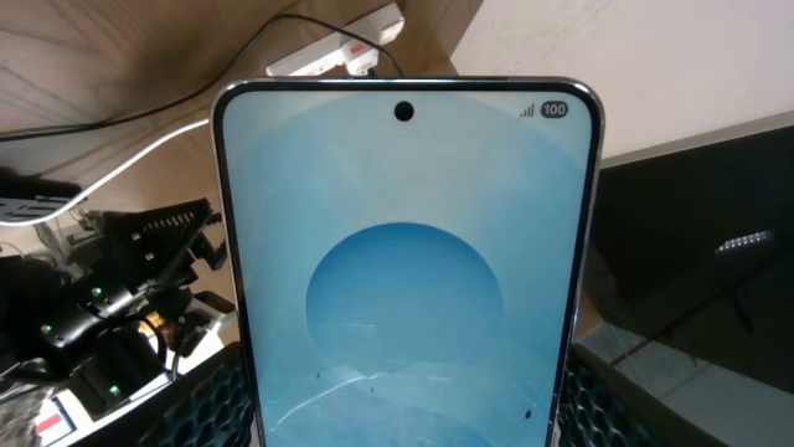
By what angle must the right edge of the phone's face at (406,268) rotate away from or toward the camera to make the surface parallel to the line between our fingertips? Turn it away from the camera by 2°
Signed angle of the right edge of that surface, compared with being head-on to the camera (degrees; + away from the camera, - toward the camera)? -2
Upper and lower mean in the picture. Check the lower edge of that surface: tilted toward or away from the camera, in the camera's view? Away from the camera
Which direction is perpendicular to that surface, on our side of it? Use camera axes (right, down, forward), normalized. (-0.05, 0.31, -0.95)
